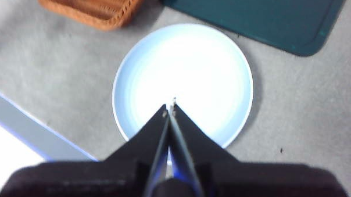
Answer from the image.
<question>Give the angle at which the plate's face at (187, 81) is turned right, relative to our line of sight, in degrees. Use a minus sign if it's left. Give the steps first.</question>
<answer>Normal (right, down, forward): x=-0.26, y=-0.24, z=-0.93
Result: -13</answer>
